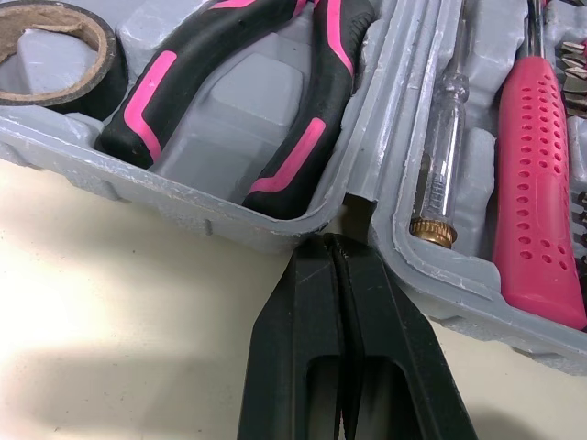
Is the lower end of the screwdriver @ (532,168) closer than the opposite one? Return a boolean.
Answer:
true
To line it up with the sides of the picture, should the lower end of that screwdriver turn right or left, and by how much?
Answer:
turn it left by 1°
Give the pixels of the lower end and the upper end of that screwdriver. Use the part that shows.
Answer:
(534,324) and (529,0)
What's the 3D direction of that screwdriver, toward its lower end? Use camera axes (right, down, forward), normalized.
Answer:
[-0.32, 0.81, -0.49]
